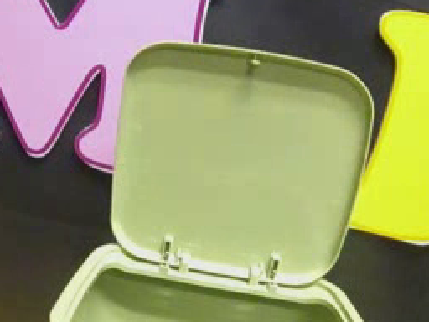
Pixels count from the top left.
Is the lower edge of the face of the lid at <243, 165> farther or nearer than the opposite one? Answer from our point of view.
Farther.

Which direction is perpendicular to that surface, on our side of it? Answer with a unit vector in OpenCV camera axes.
(0.00, 0.17, -0.98)

